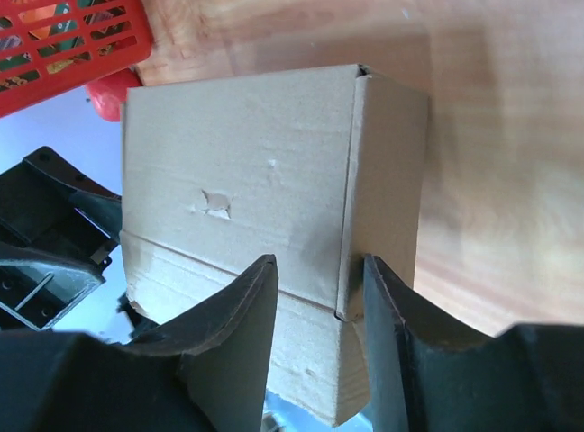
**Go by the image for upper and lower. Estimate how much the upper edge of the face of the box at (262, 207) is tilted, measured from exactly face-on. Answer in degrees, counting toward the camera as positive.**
5

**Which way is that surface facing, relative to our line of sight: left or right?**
left

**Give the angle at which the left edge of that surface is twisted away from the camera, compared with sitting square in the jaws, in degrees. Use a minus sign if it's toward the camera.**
40

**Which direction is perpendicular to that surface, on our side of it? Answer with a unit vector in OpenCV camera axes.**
[-0.70, 0.08, -0.71]

